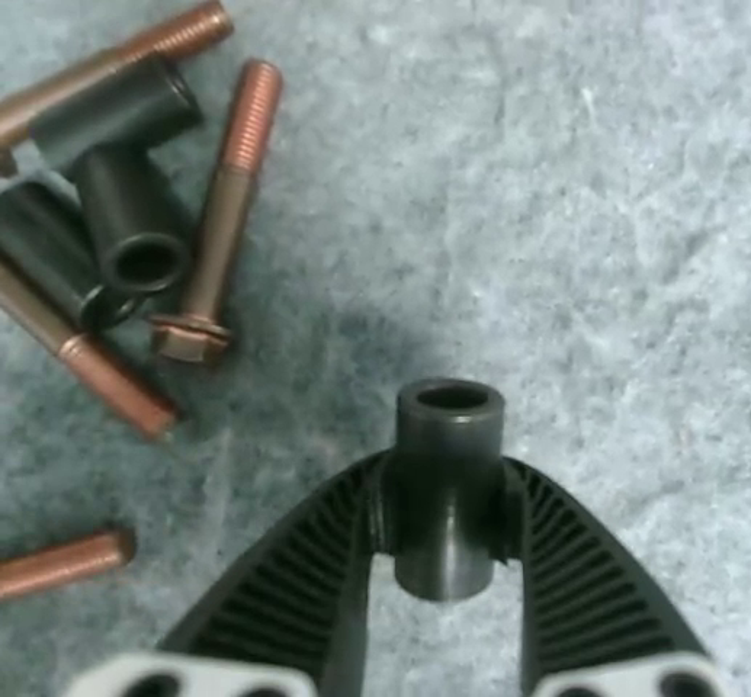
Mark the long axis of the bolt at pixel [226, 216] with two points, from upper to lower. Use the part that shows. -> [267, 63] and [187, 362]
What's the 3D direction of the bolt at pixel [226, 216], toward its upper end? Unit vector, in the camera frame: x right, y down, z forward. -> x=0.20, y=-0.97, z=0.15
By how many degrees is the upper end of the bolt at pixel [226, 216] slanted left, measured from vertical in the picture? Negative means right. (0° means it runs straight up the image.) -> -15
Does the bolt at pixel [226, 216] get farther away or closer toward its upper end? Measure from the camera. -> farther away
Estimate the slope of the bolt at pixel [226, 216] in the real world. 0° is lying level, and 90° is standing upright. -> 4 degrees
